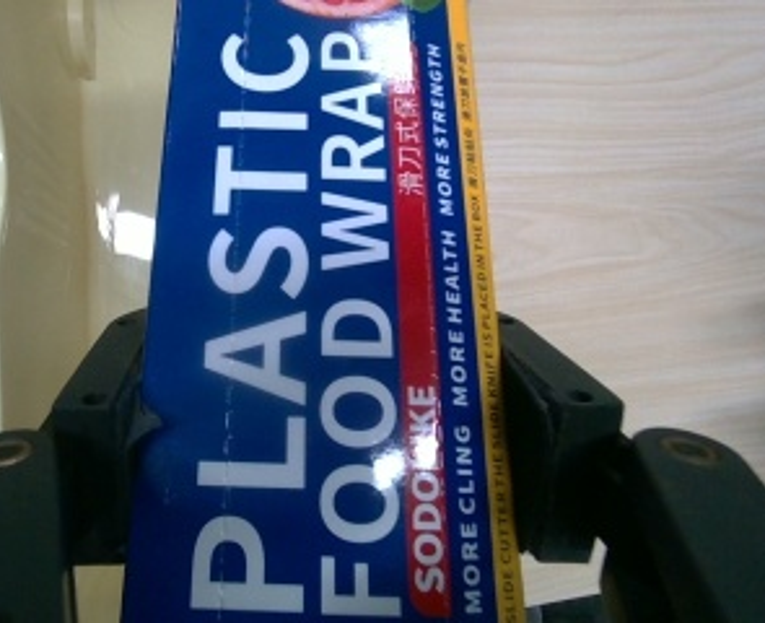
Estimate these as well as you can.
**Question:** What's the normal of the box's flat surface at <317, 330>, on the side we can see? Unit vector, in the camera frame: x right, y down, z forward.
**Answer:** [0.22, -0.29, -0.93]

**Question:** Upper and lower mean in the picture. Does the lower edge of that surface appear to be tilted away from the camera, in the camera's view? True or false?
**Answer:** false

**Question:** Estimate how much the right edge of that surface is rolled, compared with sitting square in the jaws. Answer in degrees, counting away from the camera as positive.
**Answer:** 0

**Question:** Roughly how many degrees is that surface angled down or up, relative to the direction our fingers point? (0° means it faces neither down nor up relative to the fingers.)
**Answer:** up by 34 deg

